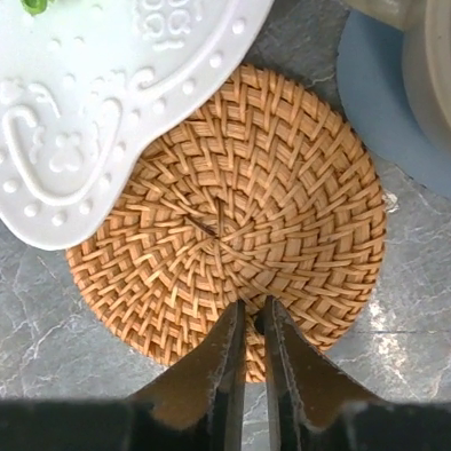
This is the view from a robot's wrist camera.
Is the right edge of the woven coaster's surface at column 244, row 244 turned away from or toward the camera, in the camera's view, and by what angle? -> 7° toward
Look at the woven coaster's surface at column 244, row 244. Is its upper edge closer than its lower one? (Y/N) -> Y
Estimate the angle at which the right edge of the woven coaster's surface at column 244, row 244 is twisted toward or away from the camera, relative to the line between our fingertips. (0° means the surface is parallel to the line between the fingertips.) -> 5° toward
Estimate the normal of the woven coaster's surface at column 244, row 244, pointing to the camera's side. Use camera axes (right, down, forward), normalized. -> (-0.16, 0.16, -0.97)
